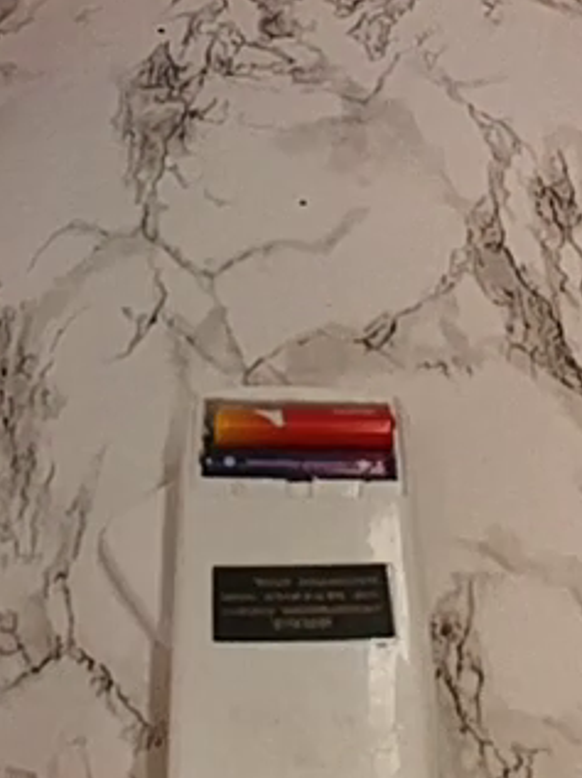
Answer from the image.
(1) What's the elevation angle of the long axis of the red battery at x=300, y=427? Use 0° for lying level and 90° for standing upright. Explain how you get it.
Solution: Ends: left x=207, y=423; right x=394, y=431
Axis, right to left (right, down, forward): [-1.00, -0.04, 0.02]
Up: [-0.15, -0.59, -0.80]
Result: 9°.
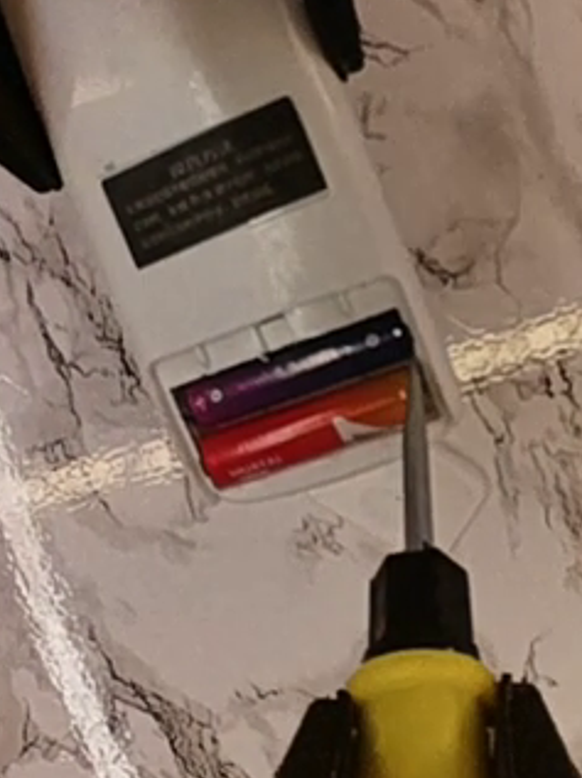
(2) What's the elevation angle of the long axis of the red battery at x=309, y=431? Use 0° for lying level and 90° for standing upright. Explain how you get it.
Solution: Ends: left x=204, y=467; right x=413, y=394
Axis, right to left (right, down, forward): [-0.91, 0.33, 0.24]
Up: [0.04, 0.00, -1.00]
Result: 16°.
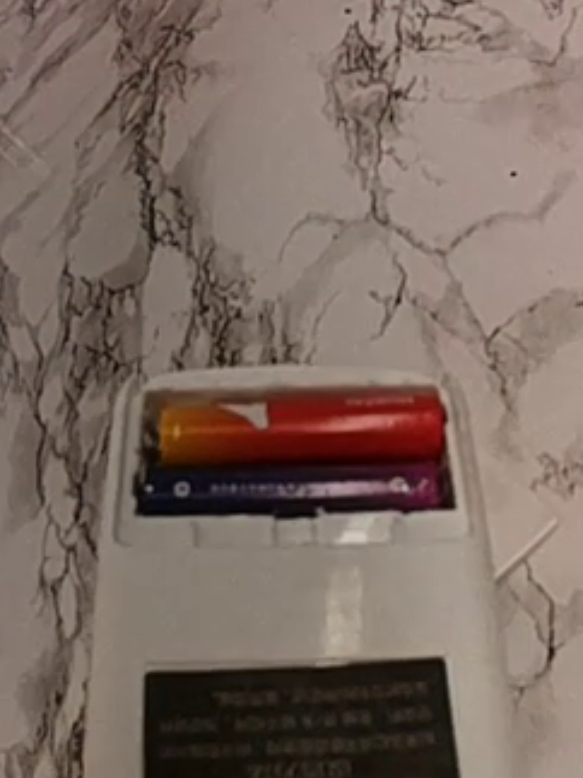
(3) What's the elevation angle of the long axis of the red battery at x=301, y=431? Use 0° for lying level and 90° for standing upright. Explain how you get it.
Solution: Ends: left x=156, y=444; right x=445, y=418
Axis, right to left (right, down, forward): [-0.99, 0.09, -0.06]
Up: [-0.44, -0.45, -0.78]
Result: 27°.
